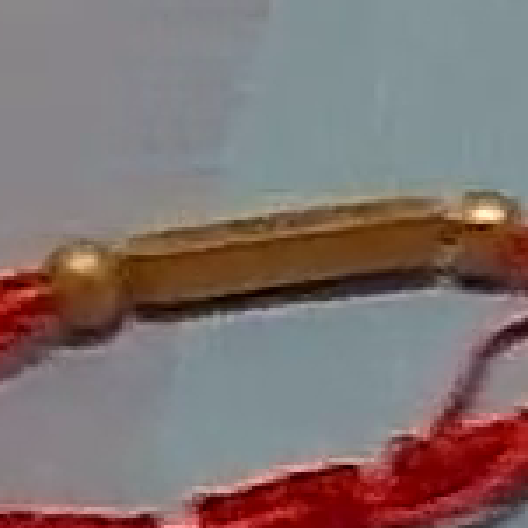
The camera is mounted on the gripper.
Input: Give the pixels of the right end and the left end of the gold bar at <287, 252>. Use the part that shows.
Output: <456, 229> and <119, 278>
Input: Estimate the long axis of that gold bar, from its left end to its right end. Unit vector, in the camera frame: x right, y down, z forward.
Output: [0.98, -0.14, 0.16]
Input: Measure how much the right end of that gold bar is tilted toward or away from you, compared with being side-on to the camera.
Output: away by 10°
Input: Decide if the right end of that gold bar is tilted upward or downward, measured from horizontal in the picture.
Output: up
